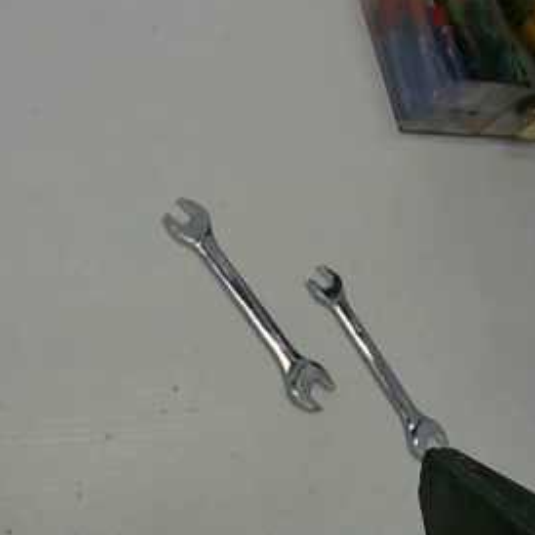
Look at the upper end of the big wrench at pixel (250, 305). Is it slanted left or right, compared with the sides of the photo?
Left
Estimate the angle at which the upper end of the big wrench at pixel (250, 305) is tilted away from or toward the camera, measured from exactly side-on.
3° away from the camera
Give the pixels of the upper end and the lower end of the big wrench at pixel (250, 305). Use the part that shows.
(175, 202) and (323, 407)
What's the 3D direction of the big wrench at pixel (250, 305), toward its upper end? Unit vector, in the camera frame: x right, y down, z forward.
[-0.59, -0.81, 0.08]
